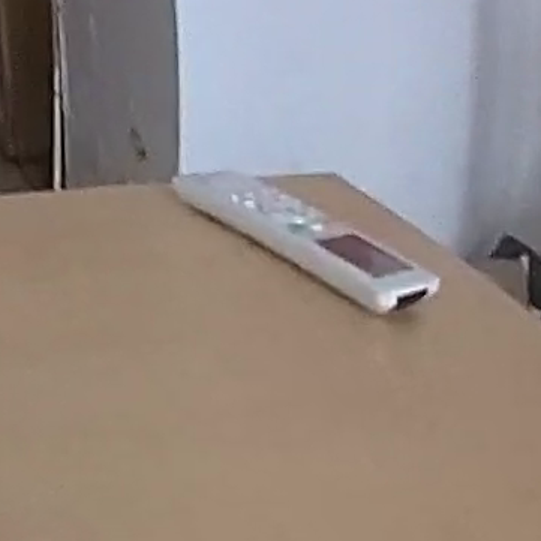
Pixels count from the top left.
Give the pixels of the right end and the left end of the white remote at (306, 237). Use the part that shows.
(429, 309) and (178, 170)
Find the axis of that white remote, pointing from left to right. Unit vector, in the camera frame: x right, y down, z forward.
[0.64, 0.36, -0.68]
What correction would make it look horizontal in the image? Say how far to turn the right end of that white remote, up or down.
turn it 29° up
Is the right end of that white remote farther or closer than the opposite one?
closer
